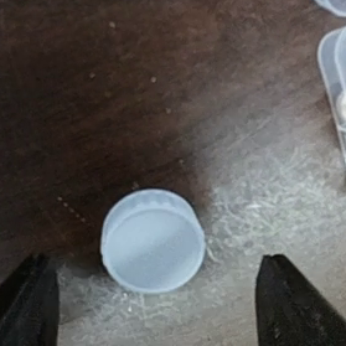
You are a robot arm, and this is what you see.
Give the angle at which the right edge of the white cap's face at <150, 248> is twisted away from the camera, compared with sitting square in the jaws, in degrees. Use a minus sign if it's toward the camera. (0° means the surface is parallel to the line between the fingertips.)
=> 7
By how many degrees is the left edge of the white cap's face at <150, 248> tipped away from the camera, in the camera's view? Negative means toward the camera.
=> -7
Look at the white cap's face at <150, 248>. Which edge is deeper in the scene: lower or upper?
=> Lower
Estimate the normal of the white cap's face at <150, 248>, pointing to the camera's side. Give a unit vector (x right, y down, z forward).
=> (0.16, 0.26, -0.95)
